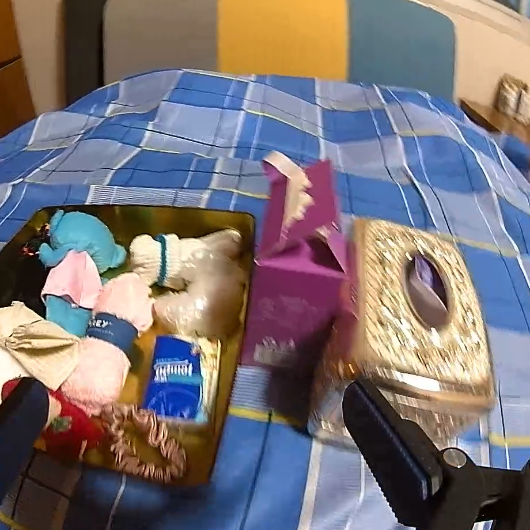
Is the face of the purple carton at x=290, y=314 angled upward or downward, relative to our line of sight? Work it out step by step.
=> Normal (right, down, forward): x=-0.08, y=0.64, z=-0.76
Result: down
